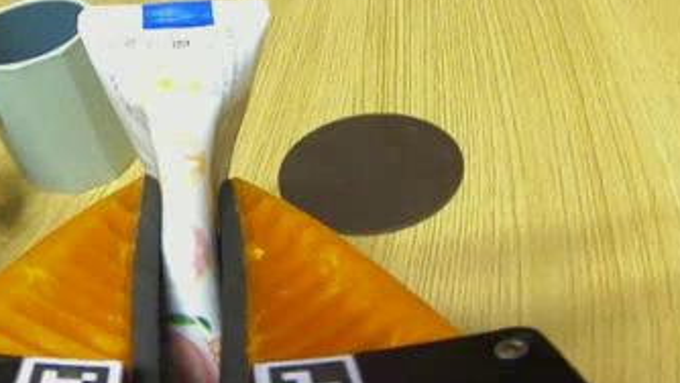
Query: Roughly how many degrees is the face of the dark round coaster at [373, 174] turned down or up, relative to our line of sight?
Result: 40 degrees up
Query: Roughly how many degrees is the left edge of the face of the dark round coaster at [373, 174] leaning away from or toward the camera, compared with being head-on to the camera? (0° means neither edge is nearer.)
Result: 4 degrees away
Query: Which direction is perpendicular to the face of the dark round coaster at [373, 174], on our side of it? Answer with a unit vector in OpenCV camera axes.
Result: (-0.08, -0.62, -0.78)
